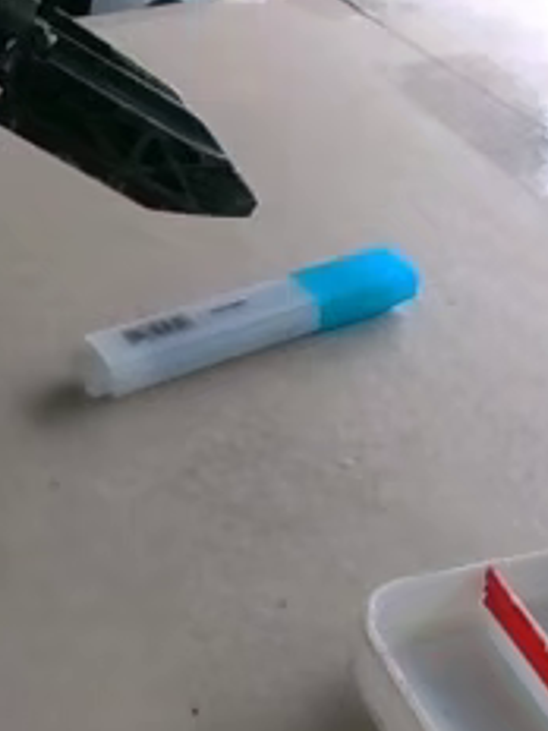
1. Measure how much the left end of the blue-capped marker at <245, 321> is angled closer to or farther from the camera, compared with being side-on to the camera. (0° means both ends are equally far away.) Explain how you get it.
Ends: left <79, 374>; right <415, 268>
Axis, right to left (right, down, forward): (-0.85, 0.28, -0.44)
Result: Closer by 26 degrees.
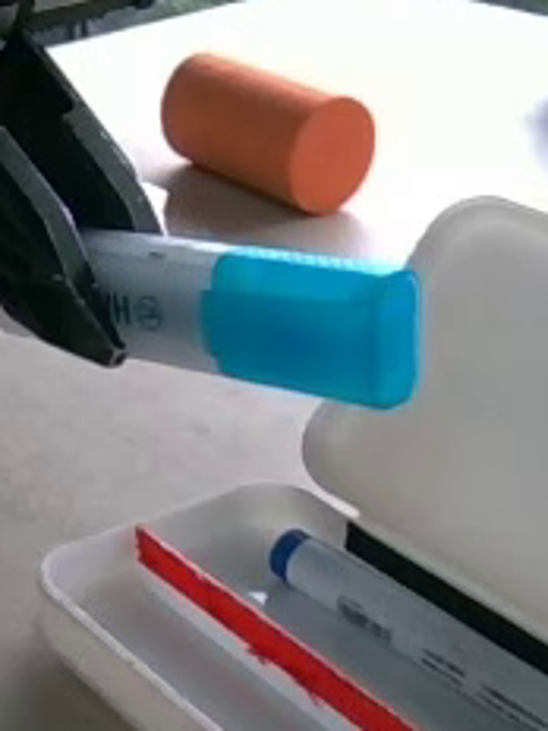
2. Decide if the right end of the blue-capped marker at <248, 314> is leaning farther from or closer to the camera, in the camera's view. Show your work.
Ends: right <424, 356>; left <74, 274>
Axis, left to right (right, down, forward): (0.86, 0.23, -0.46)
Result: Closer.
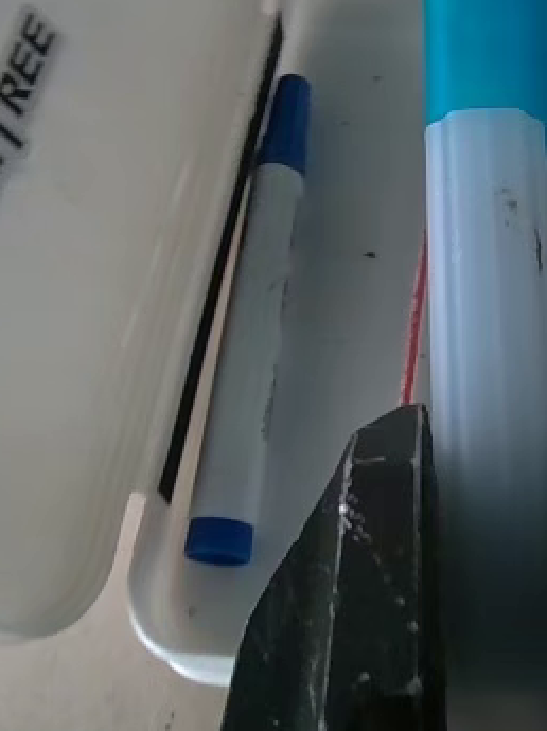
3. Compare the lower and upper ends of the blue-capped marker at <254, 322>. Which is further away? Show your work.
Ends: upper <294, 75>; lower <215, 565>
Axis, lower to upper (right, down, forward): (0.13, -0.91, 0.40)
Result: Upper.
